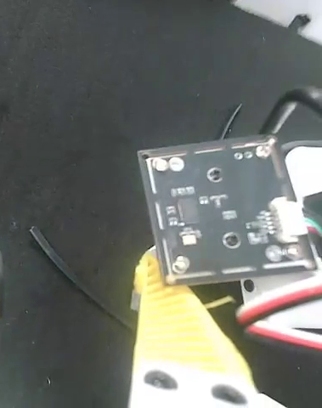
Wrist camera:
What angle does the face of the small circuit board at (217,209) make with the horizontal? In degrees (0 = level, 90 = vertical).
30°
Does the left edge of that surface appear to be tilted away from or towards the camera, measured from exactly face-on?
Towards
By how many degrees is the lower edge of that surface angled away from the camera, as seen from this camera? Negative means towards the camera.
-10
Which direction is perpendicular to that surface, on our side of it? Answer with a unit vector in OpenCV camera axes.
x=0.10, y=-0.18, z=-0.98
